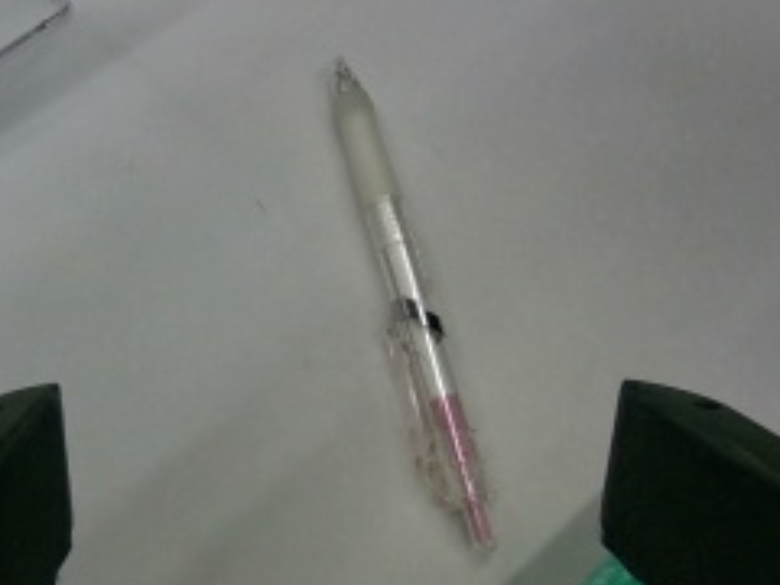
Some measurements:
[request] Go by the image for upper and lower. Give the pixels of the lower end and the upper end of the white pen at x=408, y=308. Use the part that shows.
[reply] x=475, y=550 and x=338, y=60
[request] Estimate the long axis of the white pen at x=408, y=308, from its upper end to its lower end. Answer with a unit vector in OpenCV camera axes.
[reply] (0.25, 0.89, -0.38)
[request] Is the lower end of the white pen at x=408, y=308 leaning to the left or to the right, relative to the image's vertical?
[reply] To the right.
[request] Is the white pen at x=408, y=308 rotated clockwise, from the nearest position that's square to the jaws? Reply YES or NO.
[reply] NO
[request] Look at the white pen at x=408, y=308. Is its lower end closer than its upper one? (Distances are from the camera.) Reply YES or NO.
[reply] YES
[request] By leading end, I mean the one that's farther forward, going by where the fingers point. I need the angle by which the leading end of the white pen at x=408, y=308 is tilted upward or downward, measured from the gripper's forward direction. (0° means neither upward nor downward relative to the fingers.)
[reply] Upward by 53°.
